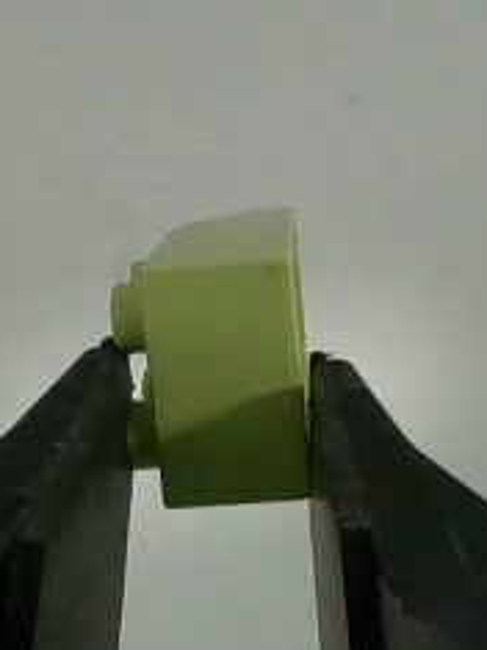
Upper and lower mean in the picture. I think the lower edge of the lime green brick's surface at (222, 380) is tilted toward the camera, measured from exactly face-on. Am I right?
no
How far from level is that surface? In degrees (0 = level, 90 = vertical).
36°
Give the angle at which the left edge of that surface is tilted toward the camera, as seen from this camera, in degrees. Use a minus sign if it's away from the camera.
-8
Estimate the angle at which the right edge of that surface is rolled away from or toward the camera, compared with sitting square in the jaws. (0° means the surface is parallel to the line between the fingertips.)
5° toward
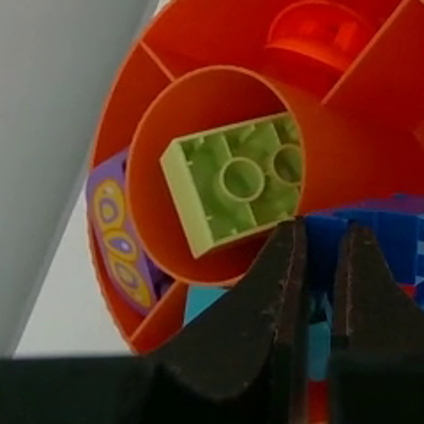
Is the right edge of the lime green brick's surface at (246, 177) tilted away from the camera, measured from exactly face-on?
yes
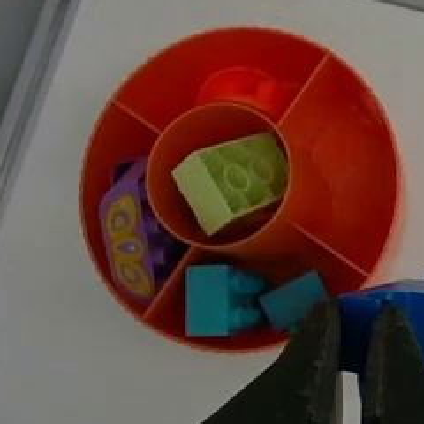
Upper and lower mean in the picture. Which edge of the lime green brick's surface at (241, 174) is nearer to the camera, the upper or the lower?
lower
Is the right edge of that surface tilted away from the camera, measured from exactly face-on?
yes
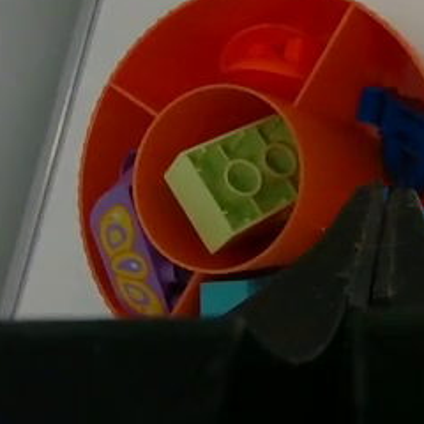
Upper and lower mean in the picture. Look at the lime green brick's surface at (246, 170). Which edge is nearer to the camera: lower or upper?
lower
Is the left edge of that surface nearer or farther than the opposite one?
nearer
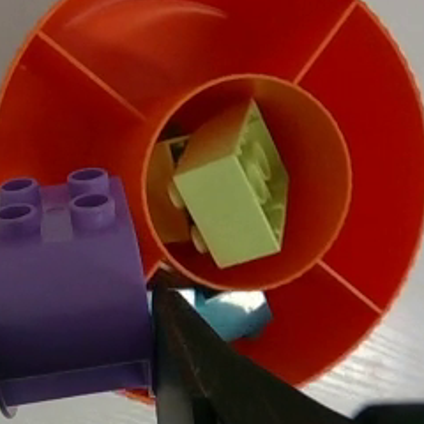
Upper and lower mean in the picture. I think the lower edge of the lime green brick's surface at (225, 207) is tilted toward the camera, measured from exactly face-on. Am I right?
no
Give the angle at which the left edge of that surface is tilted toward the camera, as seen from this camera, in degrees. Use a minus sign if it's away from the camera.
-3
